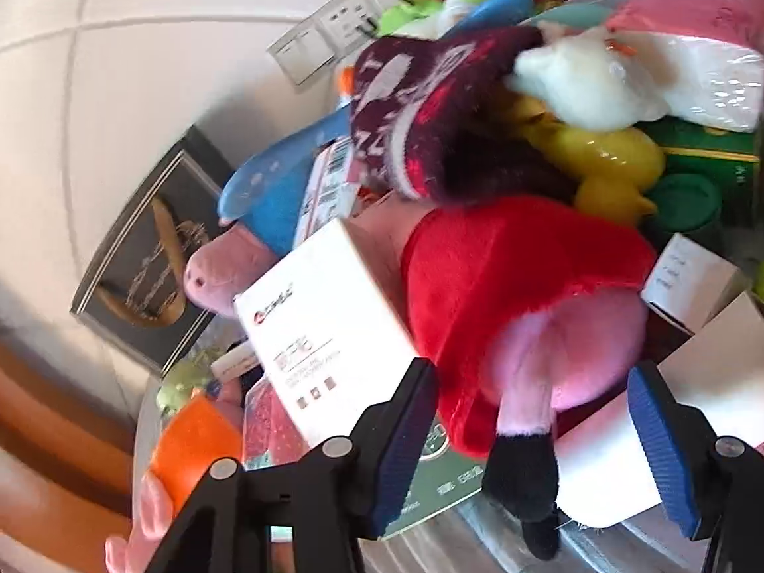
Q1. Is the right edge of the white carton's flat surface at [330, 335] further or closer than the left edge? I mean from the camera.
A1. Closer

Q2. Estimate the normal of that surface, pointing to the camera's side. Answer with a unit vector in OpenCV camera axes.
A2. (-0.34, -0.08, -0.94)

